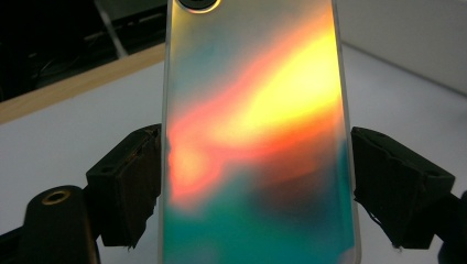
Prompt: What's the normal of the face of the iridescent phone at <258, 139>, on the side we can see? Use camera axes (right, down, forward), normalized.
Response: (0.00, -0.09, -1.00)

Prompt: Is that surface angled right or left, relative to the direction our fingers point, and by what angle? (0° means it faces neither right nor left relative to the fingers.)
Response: 0°

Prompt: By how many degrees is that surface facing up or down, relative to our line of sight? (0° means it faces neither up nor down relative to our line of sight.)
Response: up by 4°

